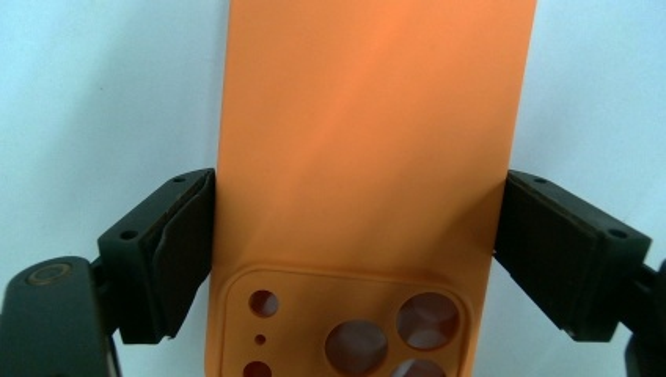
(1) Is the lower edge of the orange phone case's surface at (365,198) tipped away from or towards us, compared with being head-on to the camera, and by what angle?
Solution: 7 deg away
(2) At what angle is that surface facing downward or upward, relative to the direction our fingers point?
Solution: 13 deg up
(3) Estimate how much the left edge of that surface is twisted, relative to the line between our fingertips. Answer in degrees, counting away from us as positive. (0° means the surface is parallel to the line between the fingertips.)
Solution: 0
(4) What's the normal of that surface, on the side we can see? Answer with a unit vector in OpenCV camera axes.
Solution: x=0.01, y=0.09, z=-1.00
